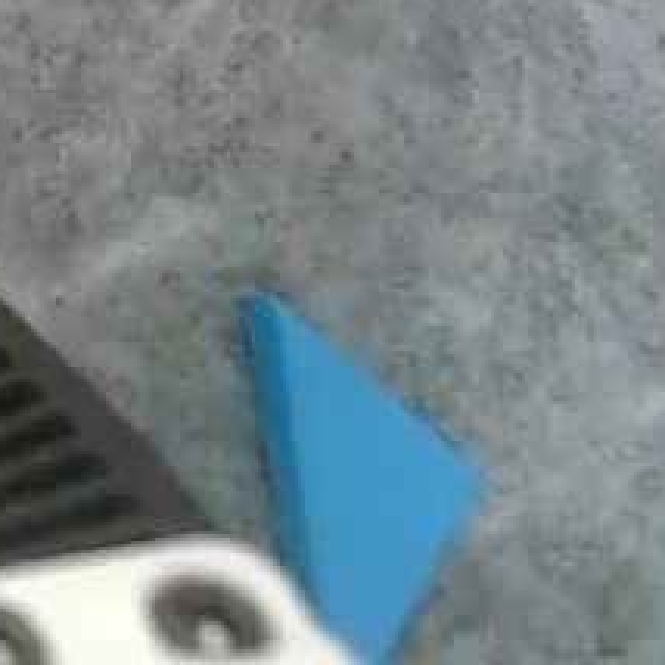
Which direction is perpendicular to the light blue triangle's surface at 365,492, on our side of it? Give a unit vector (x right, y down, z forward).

[0.52, 0.08, -0.85]

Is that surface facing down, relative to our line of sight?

Yes.

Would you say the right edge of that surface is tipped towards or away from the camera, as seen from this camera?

Away.

